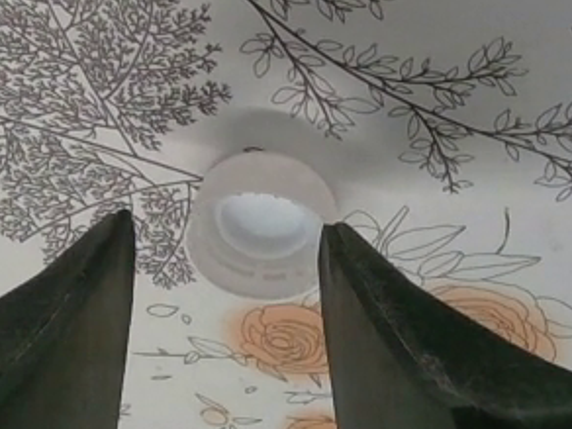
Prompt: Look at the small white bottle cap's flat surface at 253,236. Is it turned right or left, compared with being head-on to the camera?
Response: Left.

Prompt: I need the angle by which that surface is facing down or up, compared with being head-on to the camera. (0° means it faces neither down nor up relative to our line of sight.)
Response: Down by 37 deg.

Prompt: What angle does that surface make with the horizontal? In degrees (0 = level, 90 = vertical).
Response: 7 deg.

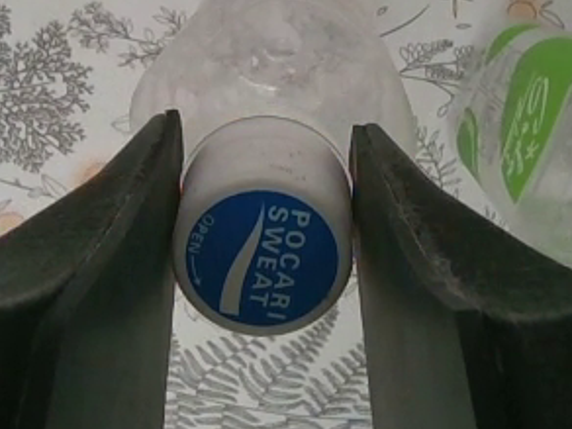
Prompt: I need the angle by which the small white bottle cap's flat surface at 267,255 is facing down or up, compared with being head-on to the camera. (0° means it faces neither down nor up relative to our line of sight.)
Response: Down by 26 deg.

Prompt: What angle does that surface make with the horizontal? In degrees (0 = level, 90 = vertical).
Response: 2 deg.

